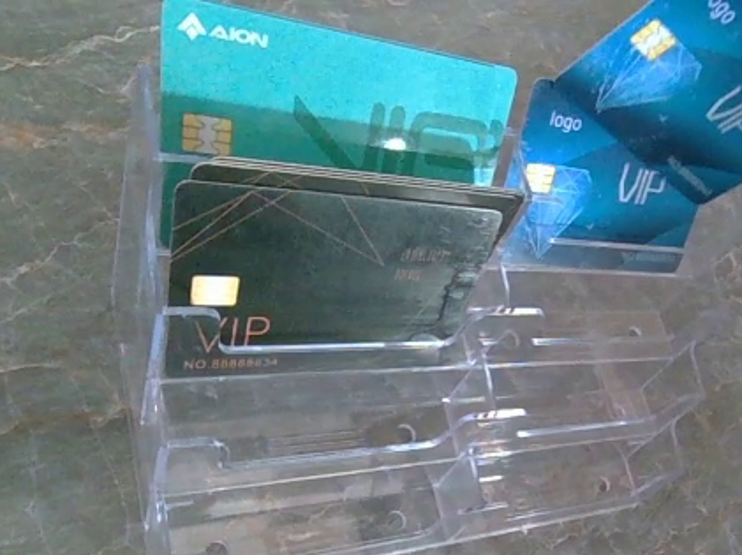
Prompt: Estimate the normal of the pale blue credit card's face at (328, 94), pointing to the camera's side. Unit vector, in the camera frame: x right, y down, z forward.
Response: [0.39, 0.38, -0.84]

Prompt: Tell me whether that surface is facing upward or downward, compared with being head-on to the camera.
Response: Down

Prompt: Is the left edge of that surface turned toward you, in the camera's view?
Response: Yes

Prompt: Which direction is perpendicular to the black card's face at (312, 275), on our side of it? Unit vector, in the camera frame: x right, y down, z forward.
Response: [0.35, 0.52, -0.78]

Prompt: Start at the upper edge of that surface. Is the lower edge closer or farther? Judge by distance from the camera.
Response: Farther

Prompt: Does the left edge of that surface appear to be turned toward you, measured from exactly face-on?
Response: Yes

